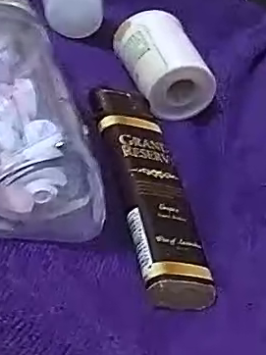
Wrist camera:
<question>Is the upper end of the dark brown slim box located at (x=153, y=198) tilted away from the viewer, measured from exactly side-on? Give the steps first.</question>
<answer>Ends: upper (x=107, y=85); lower (x=189, y=314)
Axis, lower to upper (right, down, forward): x=-0.26, y=-0.76, z=0.59
Result: yes</answer>
